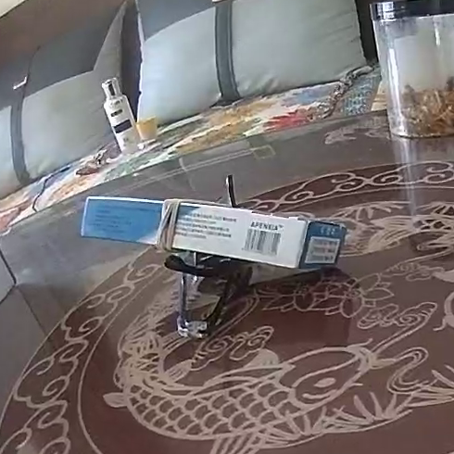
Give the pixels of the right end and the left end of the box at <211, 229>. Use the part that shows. <340, 255> and <82, 211>
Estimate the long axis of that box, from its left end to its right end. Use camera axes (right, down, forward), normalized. (0.83, 0.18, -0.52)
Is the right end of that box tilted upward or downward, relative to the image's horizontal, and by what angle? down by 10 degrees
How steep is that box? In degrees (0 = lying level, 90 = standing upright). 15 degrees
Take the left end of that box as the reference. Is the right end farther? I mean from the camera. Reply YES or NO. NO
